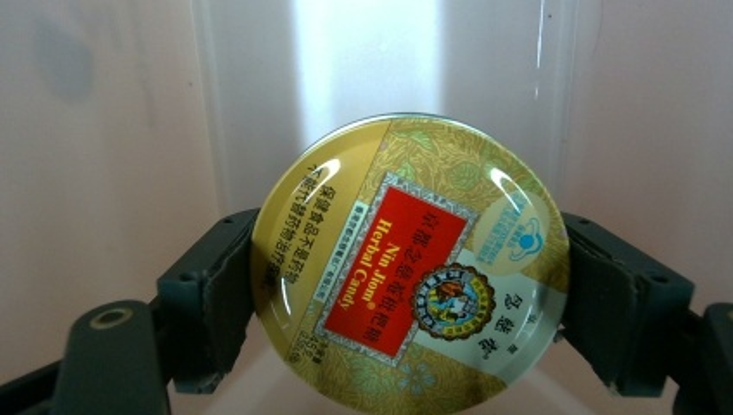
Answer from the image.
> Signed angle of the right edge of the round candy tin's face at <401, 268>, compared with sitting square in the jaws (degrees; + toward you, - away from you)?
4
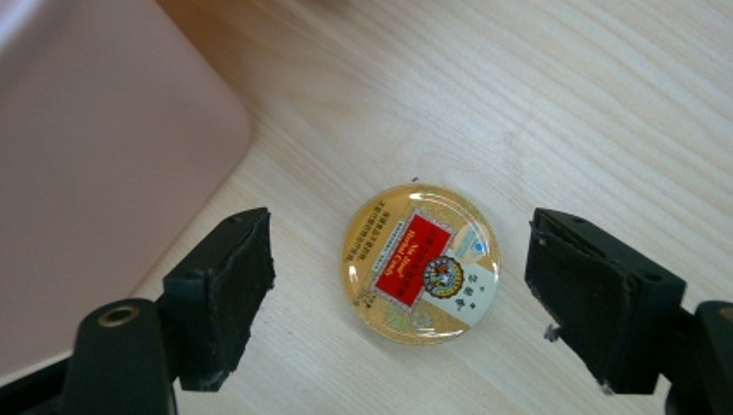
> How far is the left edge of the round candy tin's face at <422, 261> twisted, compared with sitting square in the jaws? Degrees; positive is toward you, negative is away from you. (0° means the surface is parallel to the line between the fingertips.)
-2
